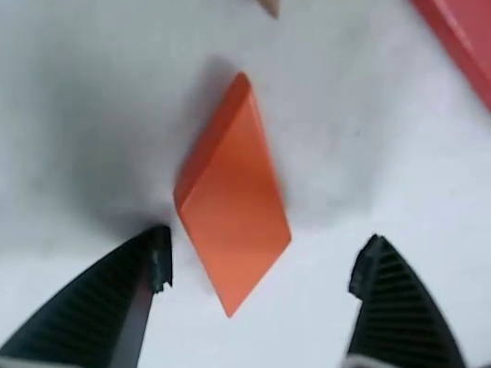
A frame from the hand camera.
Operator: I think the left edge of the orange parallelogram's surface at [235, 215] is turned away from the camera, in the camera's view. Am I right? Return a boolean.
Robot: False
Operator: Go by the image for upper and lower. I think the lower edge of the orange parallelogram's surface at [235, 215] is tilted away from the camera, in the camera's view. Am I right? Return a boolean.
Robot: True
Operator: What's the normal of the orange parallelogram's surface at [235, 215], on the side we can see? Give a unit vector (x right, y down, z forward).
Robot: (0.38, 0.48, -0.79)
